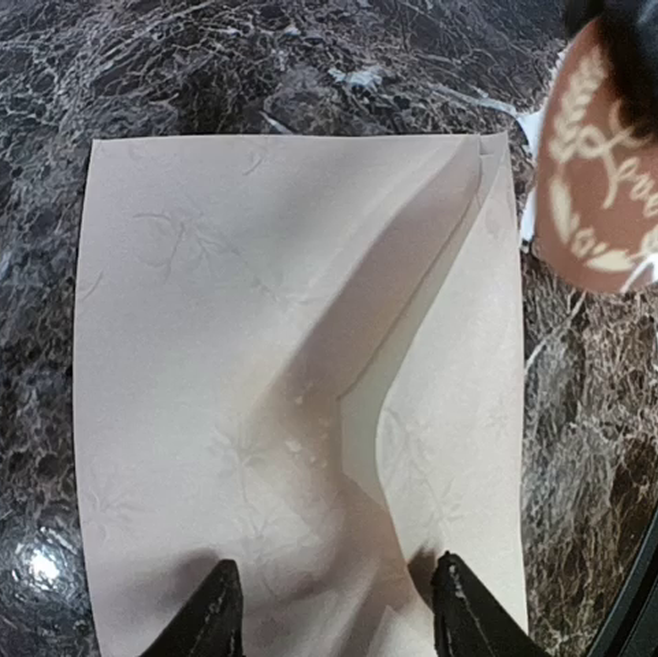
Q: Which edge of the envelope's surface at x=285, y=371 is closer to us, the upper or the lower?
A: the lower edge
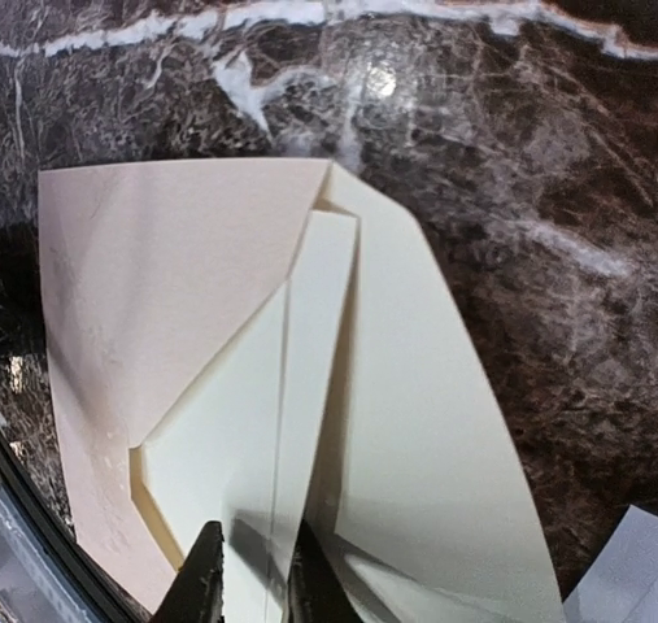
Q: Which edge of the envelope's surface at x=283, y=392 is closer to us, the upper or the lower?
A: the upper edge
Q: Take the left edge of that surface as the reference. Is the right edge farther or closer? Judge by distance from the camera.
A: closer
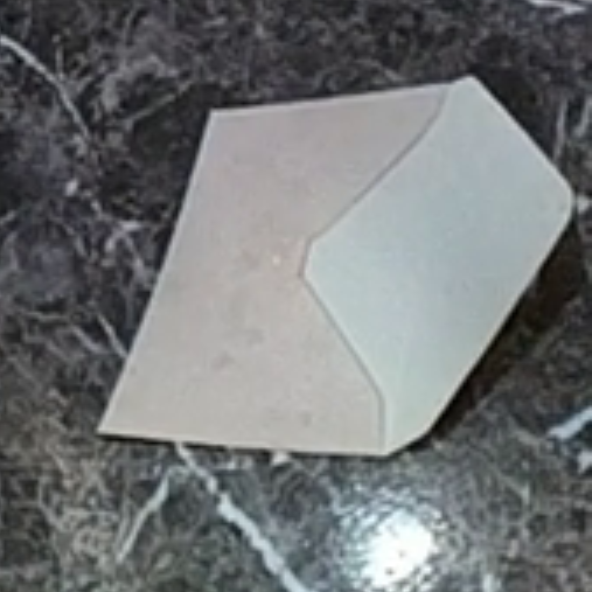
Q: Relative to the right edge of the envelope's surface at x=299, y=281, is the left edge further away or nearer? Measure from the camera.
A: further away
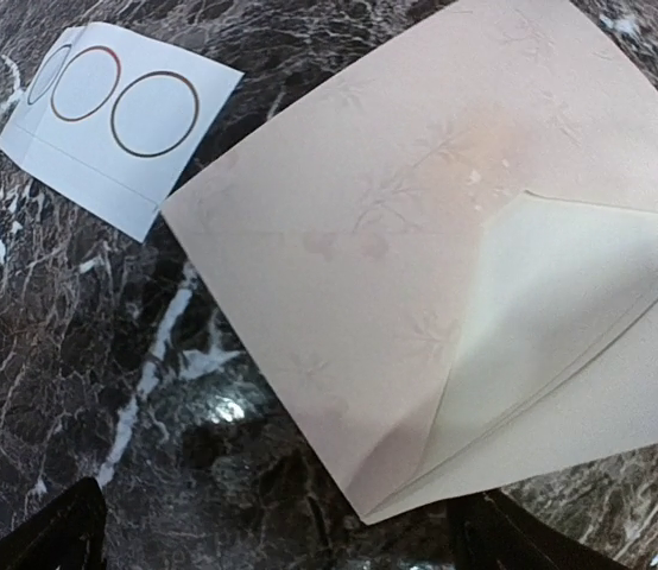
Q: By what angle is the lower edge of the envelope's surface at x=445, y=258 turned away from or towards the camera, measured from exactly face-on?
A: 10 degrees towards the camera
